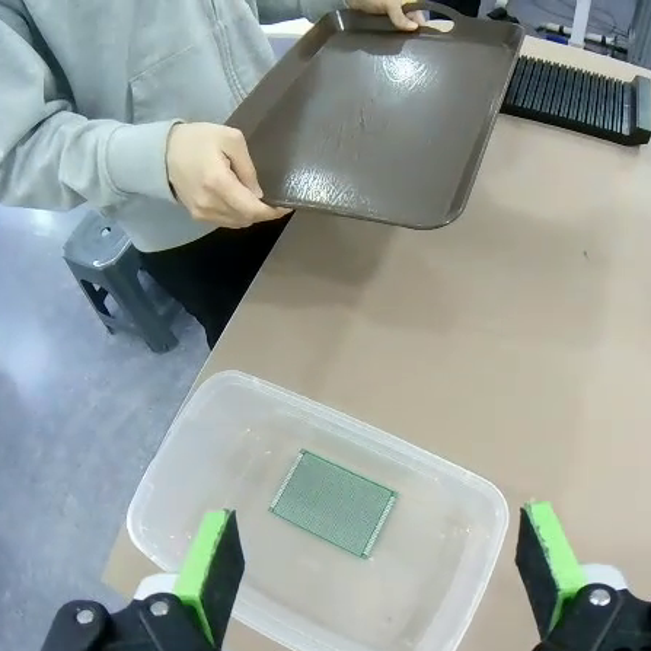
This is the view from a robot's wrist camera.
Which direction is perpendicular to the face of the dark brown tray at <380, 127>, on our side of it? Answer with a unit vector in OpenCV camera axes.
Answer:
(-0.26, -0.49, -0.83)
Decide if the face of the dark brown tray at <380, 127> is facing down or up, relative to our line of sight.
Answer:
up
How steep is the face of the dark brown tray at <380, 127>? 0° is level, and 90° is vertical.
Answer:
7°
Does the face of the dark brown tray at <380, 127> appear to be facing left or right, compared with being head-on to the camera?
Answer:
left
